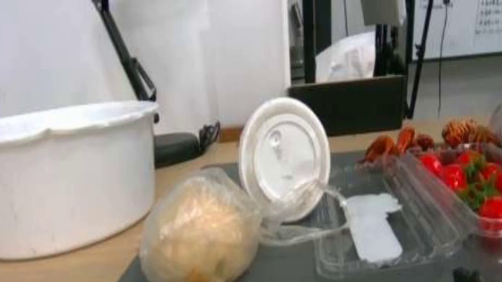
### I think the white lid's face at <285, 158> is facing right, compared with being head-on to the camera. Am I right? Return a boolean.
true

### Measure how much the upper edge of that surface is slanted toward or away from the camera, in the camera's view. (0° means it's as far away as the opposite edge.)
away by 7°

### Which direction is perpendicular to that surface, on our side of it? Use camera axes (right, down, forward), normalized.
x=0.12, y=-0.16, z=-0.98

